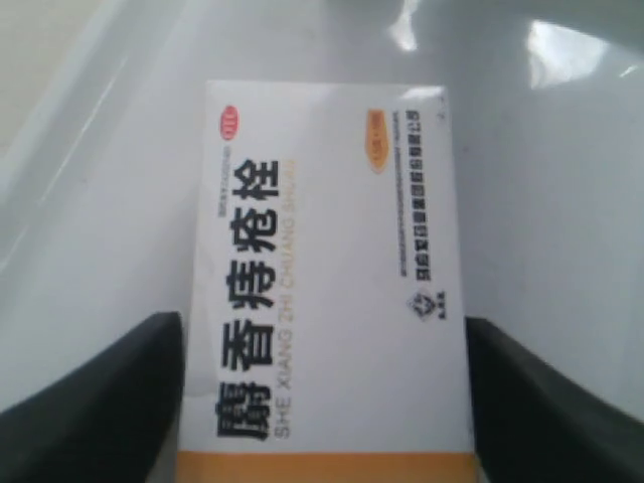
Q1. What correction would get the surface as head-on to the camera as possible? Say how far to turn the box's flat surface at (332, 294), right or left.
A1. turn it left by 4 degrees

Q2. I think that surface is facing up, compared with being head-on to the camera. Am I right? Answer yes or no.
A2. yes

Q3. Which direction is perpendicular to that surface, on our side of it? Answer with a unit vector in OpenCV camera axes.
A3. x=0.05, y=-0.25, z=-0.97

